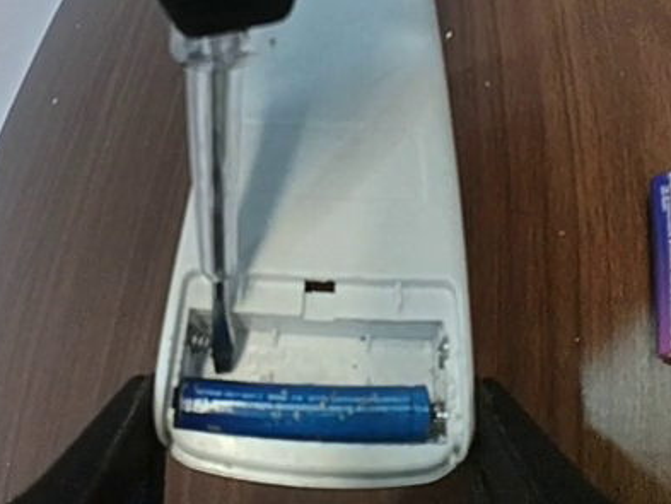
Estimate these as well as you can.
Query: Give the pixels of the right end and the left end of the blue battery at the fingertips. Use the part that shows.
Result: column 434, row 411 and column 176, row 407
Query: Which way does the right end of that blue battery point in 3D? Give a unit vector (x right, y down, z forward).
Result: [1.00, 0.00, 0.03]
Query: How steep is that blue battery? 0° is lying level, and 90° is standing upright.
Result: 38°.
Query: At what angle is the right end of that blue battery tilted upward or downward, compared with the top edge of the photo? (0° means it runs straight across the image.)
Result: 1° down.
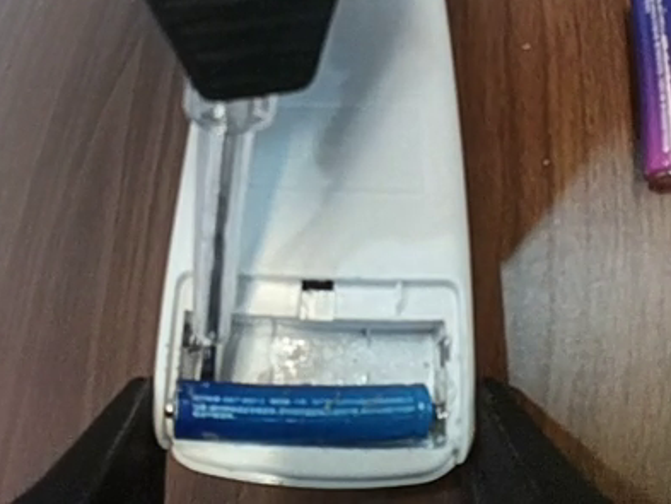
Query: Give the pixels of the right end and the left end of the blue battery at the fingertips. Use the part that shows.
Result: column 436, row 412 and column 175, row 410
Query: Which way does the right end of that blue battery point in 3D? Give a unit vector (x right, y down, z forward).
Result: [0.99, 0.03, 0.14]
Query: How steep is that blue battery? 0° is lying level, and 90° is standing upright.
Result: 40°.
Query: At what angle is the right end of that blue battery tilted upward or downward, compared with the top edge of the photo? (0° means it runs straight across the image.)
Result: 1° down.
